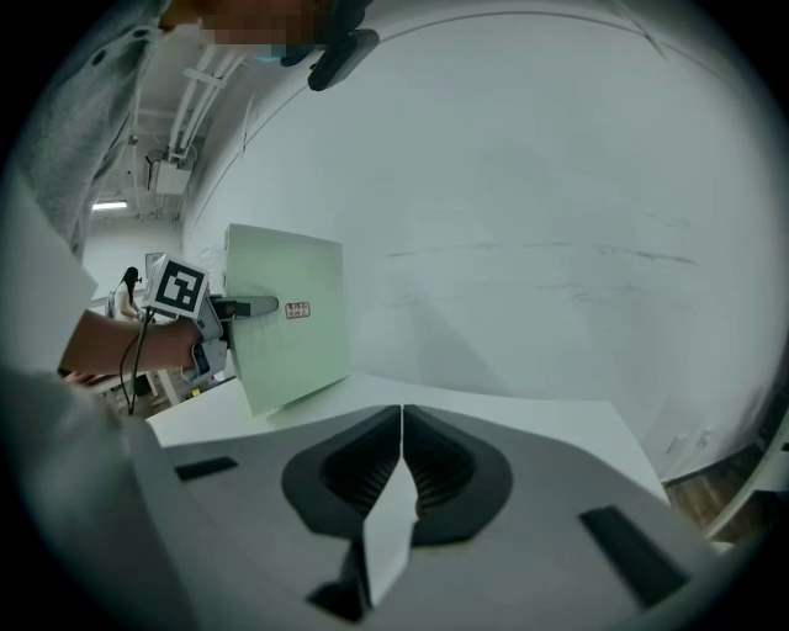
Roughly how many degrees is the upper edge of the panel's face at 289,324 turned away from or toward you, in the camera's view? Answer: 7° toward me
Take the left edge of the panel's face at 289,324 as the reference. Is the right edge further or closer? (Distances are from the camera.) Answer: further
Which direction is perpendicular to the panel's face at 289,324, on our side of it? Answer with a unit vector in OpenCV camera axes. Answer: [0.79, 0.07, -0.61]
